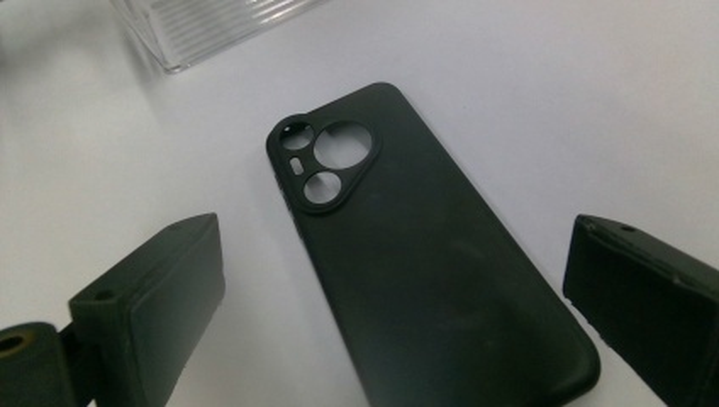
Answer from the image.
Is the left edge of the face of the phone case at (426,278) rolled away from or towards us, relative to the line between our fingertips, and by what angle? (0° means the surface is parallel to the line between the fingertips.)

10° away from us.

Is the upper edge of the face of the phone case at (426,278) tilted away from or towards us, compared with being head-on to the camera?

Away from us.

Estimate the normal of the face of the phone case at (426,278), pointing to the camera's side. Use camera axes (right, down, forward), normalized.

(-0.16, -0.48, -0.86)

